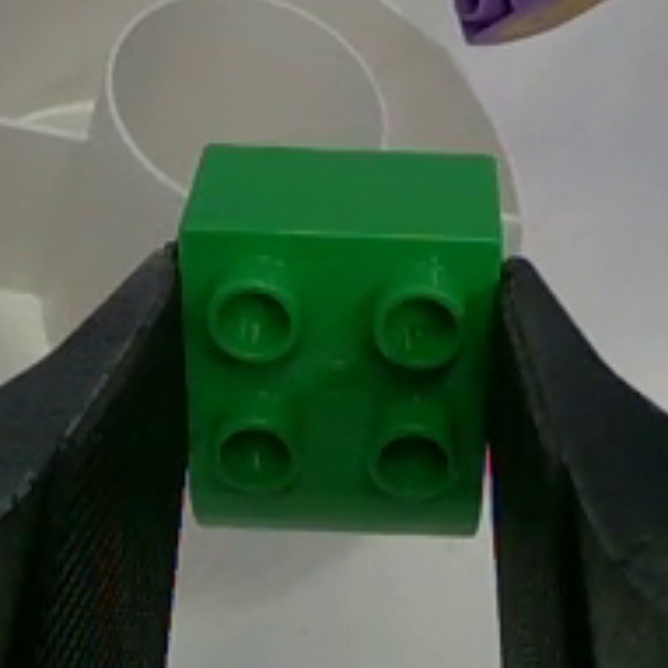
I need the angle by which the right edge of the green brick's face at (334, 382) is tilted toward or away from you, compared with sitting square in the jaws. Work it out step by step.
Normal (right, down, forward): [-0.07, 0.47, -0.88]
Line between the fingertips: [1.00, 0.02, -0.05]
Result: Toward by 1°.
